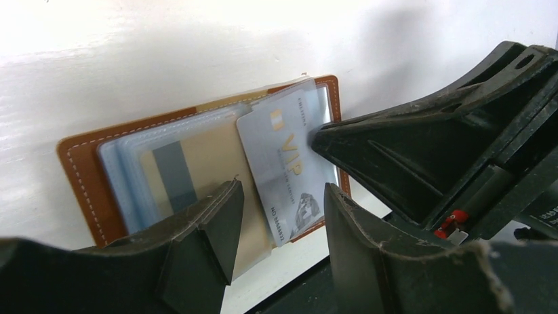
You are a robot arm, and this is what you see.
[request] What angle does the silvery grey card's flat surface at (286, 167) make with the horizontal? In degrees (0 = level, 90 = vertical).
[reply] 4°
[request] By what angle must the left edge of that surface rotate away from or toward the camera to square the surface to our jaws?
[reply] Turn it away from the camera by 40°
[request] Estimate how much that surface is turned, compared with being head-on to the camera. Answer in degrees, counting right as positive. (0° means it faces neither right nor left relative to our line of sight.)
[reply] 39
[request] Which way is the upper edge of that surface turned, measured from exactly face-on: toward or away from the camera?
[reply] Toward
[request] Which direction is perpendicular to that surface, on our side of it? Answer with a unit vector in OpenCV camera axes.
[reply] x=0.60, y=0.14, z=-0.79
